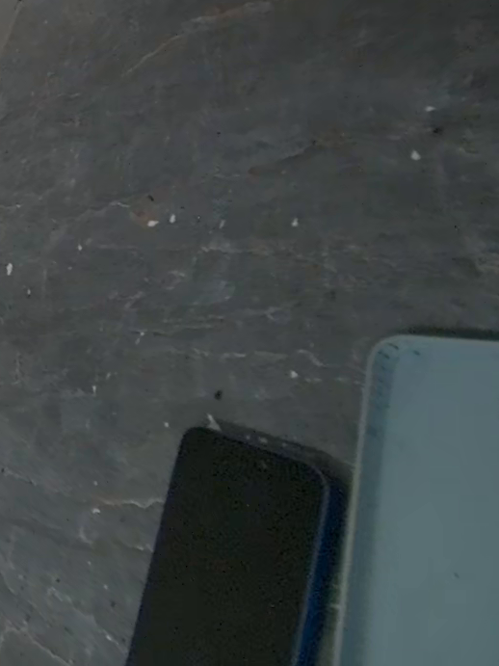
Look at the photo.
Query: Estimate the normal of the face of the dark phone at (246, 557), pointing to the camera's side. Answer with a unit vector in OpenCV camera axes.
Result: x=-0.59, y=-0.31, z=-0.75
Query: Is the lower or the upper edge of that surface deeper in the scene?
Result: upper
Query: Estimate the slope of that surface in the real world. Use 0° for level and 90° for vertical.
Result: 2 degrees
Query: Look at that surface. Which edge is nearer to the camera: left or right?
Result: right
